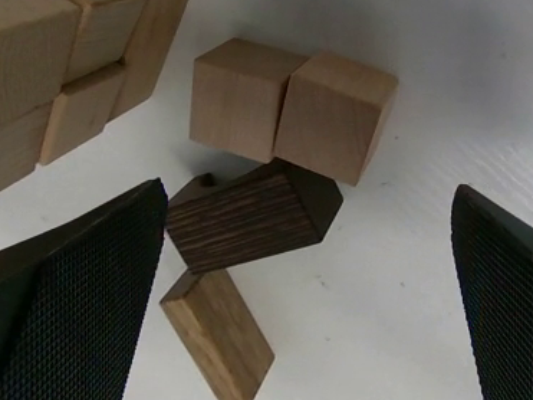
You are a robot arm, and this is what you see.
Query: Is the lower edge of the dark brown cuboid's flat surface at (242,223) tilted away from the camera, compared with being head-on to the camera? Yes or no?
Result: yes
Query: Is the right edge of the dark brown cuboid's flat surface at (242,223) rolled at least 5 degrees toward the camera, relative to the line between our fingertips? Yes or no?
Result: yes
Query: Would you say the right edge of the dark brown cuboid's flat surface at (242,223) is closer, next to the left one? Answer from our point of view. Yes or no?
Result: yes
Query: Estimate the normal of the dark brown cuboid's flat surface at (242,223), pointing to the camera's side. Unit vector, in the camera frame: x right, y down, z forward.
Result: (-0.36, 0.49, -0.79)
